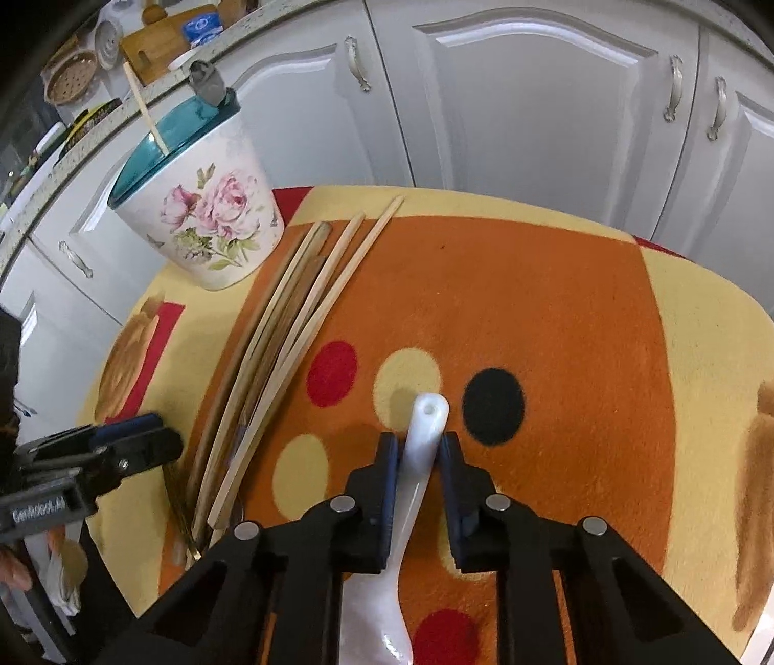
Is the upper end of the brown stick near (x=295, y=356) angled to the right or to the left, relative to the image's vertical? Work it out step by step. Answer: Ends: upper (x=402, y=196); lower (x=212, y=527)
Result: right
